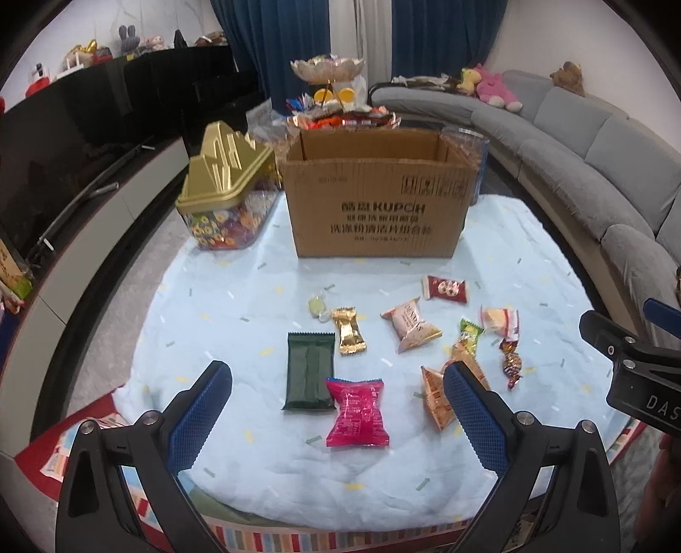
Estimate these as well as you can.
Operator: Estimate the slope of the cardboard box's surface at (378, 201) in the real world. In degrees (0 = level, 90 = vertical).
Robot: 89°
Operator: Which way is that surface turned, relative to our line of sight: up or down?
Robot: down
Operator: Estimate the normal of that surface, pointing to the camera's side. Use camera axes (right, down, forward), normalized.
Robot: x=-0.03, y=0.75, z=-0.67
